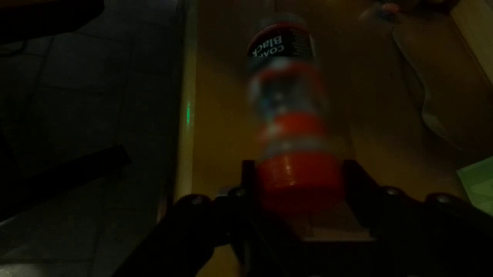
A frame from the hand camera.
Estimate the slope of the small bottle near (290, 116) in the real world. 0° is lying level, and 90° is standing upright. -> 2°.
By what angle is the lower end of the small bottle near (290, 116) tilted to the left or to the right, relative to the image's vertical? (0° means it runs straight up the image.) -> Right by 8°.
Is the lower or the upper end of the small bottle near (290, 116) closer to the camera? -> Lower.
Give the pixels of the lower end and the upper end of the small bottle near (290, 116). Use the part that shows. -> (304, 214) and (276, 14)
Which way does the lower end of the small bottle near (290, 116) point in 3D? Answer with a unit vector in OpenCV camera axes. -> [0.04, 0.87, -0.50]
